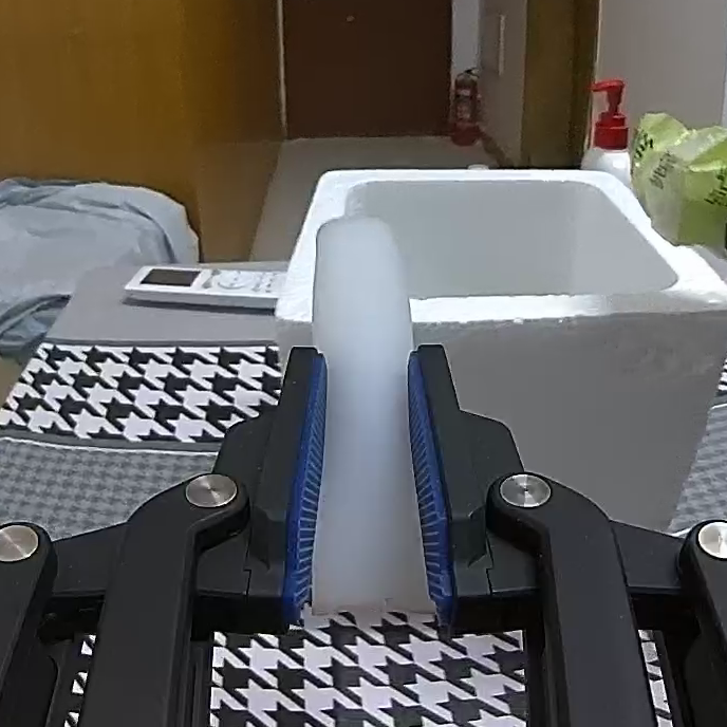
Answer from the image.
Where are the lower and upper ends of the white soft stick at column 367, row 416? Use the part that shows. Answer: column 377, row 613 and column 358, row 217
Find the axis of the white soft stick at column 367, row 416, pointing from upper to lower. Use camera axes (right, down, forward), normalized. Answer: [0.03, 0.81, -0.58]
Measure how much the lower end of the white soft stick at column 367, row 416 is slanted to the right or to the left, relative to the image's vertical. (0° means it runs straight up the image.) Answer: 3° to the right
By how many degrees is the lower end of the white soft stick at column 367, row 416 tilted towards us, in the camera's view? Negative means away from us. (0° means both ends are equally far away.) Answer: 34
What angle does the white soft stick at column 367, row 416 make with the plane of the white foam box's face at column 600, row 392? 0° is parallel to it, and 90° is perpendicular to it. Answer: 68°
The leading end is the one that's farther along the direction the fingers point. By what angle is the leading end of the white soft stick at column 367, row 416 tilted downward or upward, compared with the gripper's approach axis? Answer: 25° upward
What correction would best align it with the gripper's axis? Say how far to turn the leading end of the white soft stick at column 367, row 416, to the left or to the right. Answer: turn it 2° to the right
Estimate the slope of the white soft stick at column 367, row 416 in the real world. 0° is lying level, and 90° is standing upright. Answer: 21°
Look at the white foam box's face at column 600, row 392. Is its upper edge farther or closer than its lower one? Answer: closer
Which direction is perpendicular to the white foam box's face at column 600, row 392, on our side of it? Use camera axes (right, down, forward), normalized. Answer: [-0.03, 0.55, -0.84]
